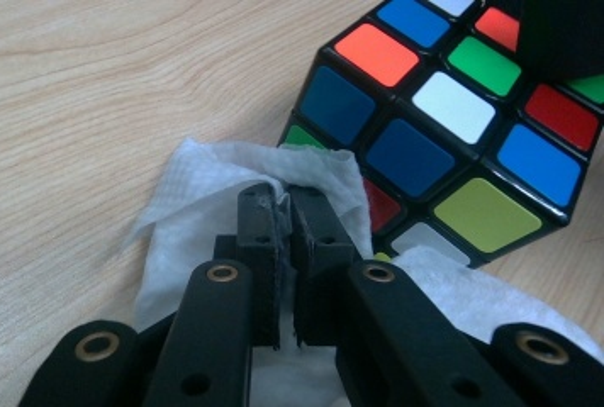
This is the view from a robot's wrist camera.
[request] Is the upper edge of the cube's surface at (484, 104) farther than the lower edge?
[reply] yep
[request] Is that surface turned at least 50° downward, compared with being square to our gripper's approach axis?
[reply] nope
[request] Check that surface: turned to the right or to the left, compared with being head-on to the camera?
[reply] right
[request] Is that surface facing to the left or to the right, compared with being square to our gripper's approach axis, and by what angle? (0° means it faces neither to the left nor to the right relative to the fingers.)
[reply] 2° right
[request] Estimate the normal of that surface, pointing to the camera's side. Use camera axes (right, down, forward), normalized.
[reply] (0.17, -0.34, -0.92)
